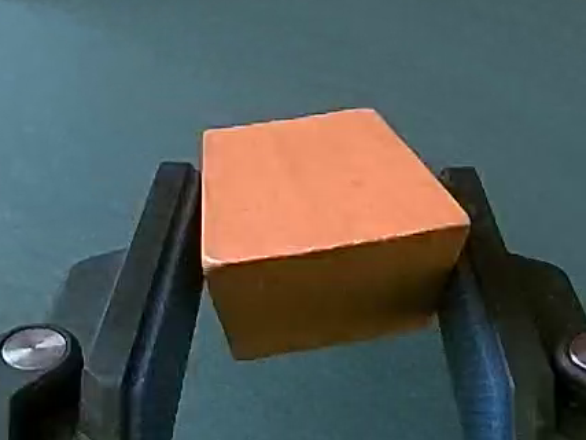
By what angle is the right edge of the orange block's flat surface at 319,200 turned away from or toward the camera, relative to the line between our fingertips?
6° toward.

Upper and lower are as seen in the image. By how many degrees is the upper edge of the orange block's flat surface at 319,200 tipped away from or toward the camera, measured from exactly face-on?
58° away.

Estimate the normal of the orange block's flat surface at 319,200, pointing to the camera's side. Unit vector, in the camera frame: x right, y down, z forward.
x=-0.11, y=-0.83, z=-0.55

